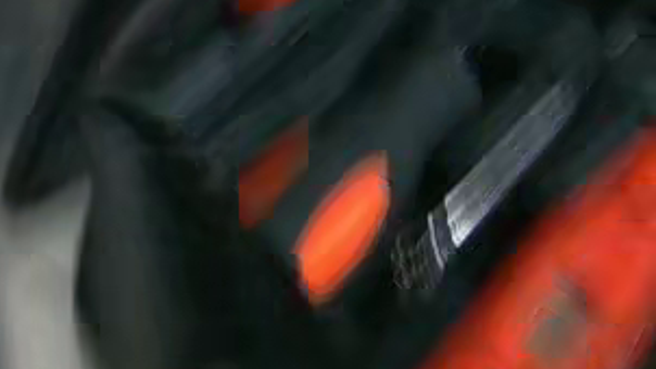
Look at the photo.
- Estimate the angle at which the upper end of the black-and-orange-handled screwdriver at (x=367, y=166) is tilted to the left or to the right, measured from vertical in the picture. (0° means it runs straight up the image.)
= 36 degrees to the right
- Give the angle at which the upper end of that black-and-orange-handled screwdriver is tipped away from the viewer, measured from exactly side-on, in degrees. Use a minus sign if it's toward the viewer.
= 42
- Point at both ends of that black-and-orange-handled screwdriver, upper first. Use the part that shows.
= (x=453, y=45) and (x=284, y=280)
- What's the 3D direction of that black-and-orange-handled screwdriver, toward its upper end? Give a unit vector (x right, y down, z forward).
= x=0.45, y=-0.64, z=0.62
